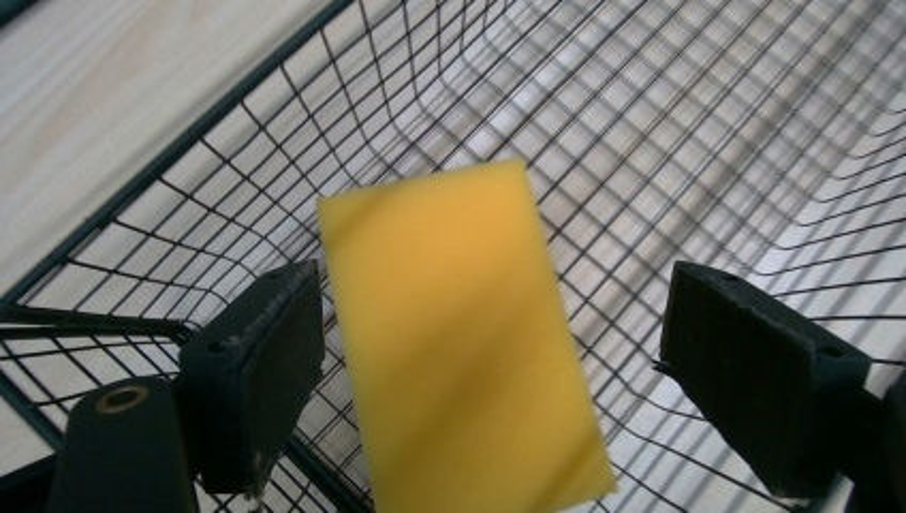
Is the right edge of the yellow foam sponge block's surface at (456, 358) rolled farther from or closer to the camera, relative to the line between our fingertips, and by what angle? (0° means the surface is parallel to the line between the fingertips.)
farther by 1 degree
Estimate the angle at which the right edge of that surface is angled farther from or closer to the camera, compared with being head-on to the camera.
farther by 2 degrees
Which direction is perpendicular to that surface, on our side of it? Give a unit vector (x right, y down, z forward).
(0.02, -0.20, -0.98)
